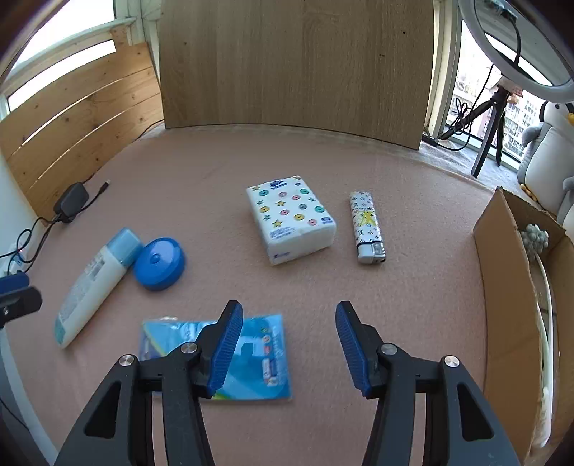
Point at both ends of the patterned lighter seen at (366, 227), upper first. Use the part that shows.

(358, 191) and (373, 263)

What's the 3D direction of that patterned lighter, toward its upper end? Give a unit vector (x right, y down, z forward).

x=0.07, y=-0.76, z=0.65

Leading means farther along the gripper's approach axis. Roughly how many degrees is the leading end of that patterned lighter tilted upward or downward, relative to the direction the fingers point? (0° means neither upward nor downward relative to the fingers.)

39° upward

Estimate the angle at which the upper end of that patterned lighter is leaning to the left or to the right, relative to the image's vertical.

12° to the left

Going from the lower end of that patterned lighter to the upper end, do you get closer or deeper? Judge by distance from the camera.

Deeper

